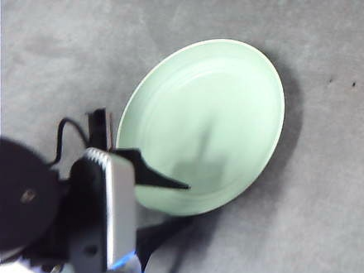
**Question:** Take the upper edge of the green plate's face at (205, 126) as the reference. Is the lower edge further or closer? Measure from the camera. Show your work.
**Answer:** Normal (right, down, forward): [-0.55, -0.40, -0.73]
Result: Closer.

